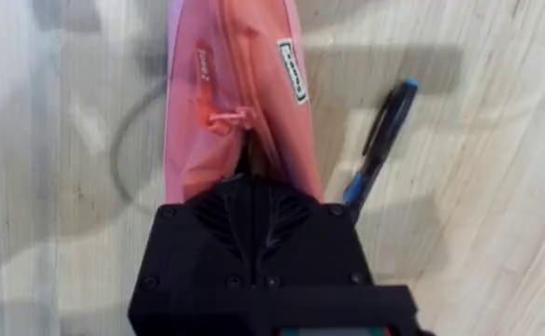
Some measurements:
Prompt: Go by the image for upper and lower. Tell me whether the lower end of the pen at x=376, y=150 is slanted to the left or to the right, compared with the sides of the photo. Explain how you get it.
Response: Ends: lower x=346, y=217; upper x=409, y=78
Result: to the left

